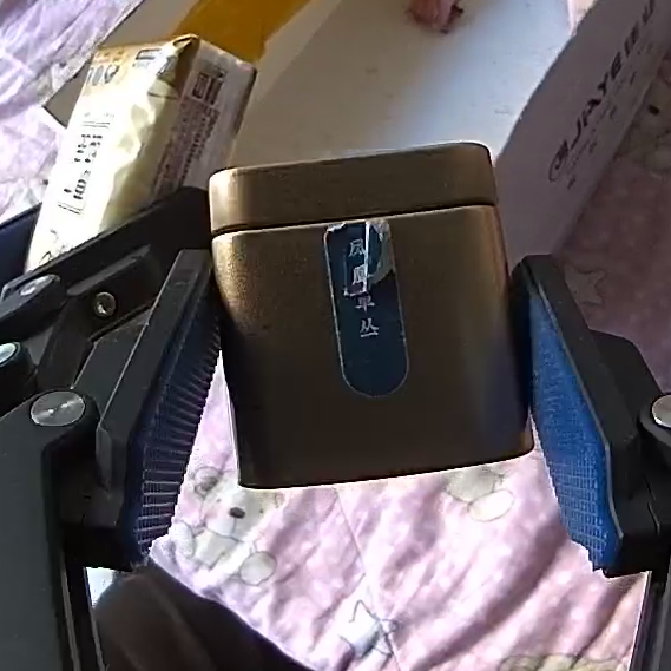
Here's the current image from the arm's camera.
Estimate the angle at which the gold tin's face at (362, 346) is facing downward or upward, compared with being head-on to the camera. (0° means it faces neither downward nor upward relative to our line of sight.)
Downward by 6°
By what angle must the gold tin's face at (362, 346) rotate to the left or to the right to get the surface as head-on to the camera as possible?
Turn it to the right by 2°
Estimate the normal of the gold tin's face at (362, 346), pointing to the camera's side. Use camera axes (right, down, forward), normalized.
[-0.07, 0.09, -0.99]
